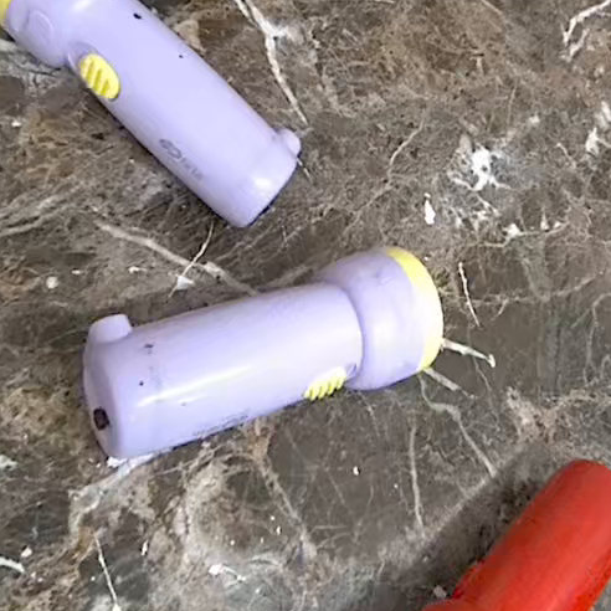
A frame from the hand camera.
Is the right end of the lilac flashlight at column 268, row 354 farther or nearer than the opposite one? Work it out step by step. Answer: Ends: right column 441, row 301; left column 86, row 410
Axis, left to right (right, down, forward): [0.85, -0.22, 0.49]
Result: Farther
